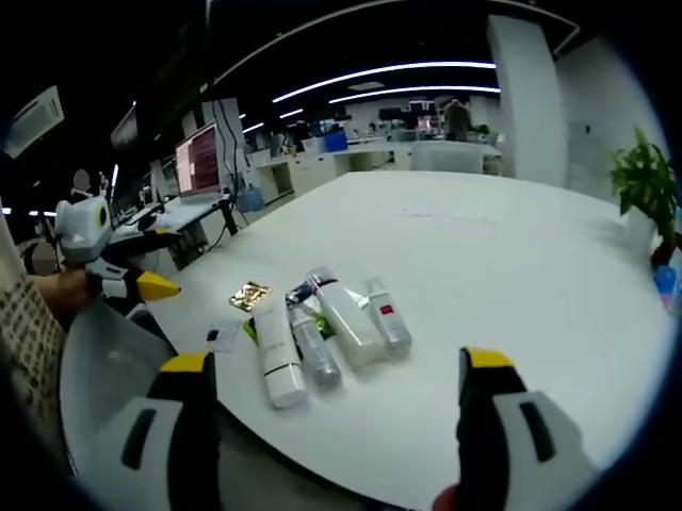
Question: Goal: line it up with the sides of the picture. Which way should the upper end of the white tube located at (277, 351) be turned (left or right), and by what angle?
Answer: Turn it 13° right.

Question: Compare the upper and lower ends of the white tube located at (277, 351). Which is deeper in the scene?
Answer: Upper.

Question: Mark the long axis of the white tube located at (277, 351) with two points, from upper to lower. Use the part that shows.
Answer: (265, 294) and (291, 406)

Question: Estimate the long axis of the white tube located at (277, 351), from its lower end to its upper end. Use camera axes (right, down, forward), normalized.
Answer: x=-0.37, y=-0.36, z=0.85

